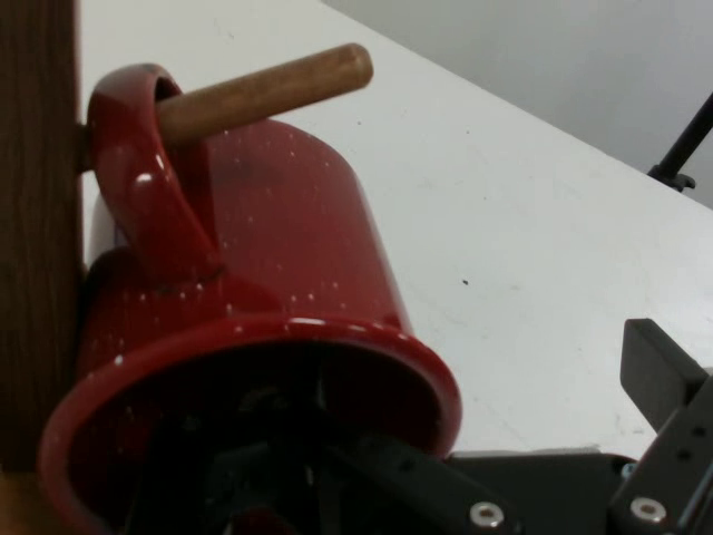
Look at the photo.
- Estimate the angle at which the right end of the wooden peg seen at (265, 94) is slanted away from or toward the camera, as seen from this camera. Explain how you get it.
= Ends: right (370, 59); left (159, 130)
Axis, left to right (right, down, forward): (0.95, -0.30, -0.08)
Result: Toward the camera by 7 degrees
